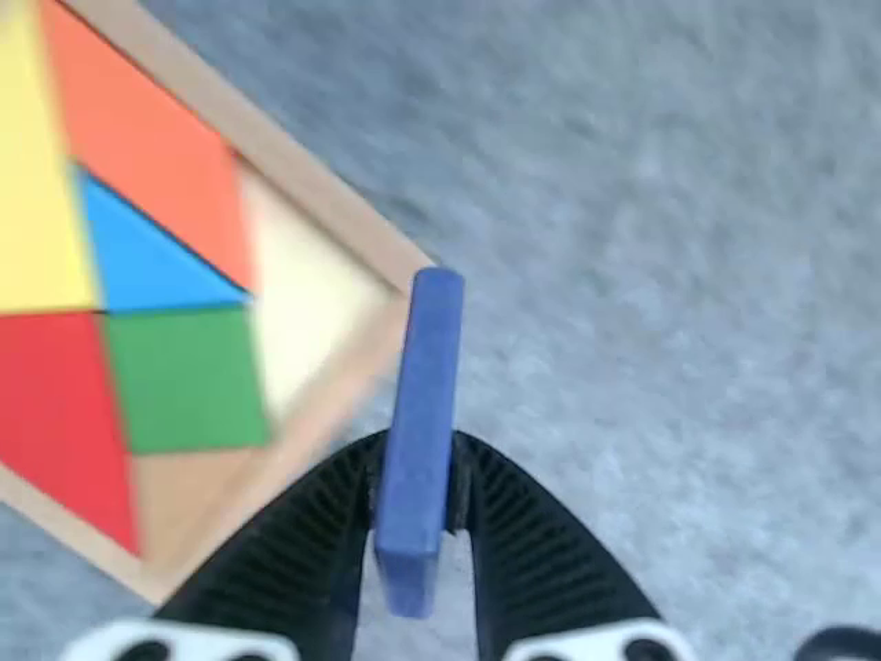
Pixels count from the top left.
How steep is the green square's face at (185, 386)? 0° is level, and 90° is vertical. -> 0°
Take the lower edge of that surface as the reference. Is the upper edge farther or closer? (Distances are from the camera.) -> closer
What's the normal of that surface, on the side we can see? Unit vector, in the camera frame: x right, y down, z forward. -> x=0.02, y=0.23, z=-0.97
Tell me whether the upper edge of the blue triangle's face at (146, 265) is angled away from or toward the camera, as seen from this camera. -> toward the camera
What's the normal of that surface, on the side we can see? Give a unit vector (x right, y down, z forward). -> x=0.03, y=0.23, z=-0.97
